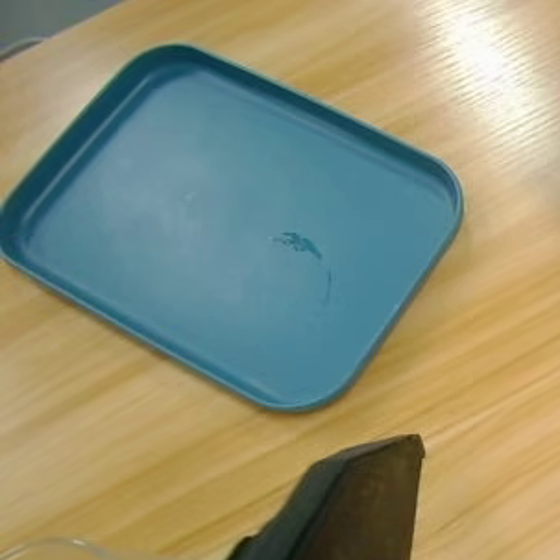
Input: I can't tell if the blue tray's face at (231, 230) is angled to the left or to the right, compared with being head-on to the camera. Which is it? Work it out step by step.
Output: Normal (right, down, forward): [-0.43, -0.49, -0.76]
Result: To the left
